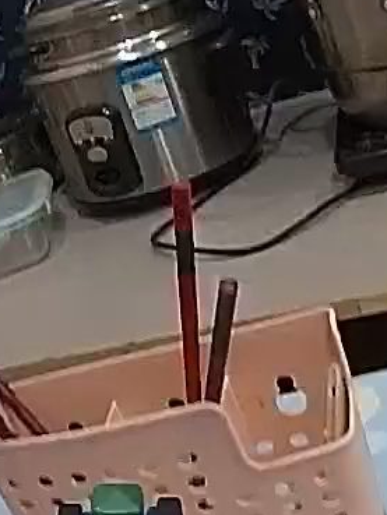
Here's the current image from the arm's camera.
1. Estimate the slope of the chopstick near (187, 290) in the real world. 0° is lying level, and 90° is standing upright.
73°
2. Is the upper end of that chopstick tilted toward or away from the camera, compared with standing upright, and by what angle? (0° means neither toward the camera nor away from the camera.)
8° toward
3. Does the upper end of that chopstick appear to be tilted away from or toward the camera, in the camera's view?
toward
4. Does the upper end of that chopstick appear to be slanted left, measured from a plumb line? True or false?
false
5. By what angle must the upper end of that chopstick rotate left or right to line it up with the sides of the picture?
turn it 3° right
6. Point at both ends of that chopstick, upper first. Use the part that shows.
(180, 179) and (194, 401)
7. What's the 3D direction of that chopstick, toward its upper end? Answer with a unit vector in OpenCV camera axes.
(-0.05, -0.89, -0.45)
